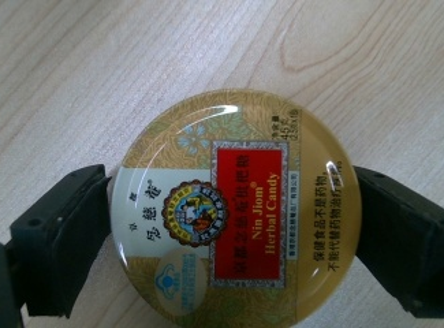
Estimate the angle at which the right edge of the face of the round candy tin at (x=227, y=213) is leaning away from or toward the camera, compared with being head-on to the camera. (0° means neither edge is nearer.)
6 degrees away from the camera

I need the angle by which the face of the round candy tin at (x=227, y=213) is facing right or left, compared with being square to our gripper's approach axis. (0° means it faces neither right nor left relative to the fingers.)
1 degree left

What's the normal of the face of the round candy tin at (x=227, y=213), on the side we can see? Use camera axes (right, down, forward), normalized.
(0.09, 0.00, -1.00)

